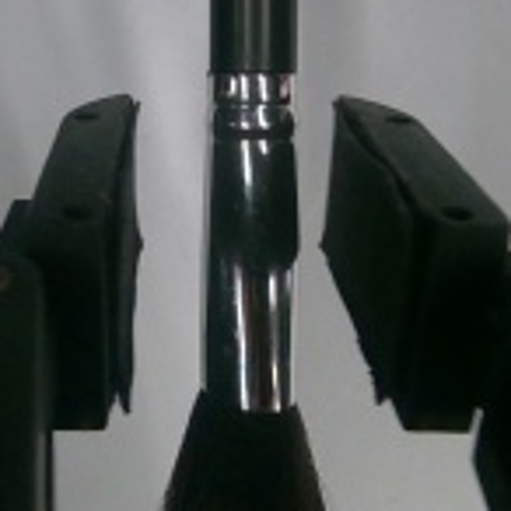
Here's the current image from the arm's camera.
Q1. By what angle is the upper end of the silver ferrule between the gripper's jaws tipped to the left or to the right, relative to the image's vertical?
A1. Right by 1 deg

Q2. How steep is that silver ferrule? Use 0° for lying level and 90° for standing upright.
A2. 9 deg

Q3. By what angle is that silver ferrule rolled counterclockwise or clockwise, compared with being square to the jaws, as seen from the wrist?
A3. 0 deg

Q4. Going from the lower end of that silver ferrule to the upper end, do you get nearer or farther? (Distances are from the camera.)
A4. Nearer

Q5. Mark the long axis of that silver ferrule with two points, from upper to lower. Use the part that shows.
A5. (256, 75) and (251, 411)

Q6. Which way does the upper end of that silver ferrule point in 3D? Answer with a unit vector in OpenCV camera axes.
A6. x=0.02, y=-0.97, z=-0.25

